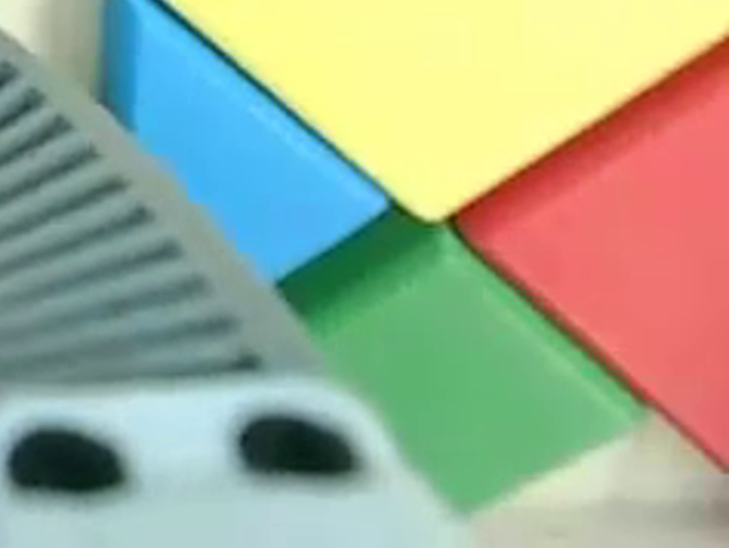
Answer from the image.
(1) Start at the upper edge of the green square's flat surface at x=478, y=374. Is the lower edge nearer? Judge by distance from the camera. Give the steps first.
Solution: Normal (right, down, forward): (0.30, 0.68, -0.66)
Result: no
